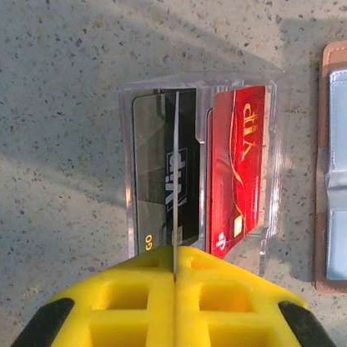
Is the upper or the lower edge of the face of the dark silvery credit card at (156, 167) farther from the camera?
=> lower
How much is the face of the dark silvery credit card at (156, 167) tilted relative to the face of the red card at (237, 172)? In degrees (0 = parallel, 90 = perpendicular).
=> 10°
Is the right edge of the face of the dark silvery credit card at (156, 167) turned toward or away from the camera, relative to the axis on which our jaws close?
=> away
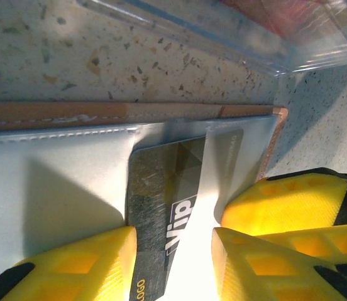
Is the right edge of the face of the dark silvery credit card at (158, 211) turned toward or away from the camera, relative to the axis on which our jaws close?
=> away
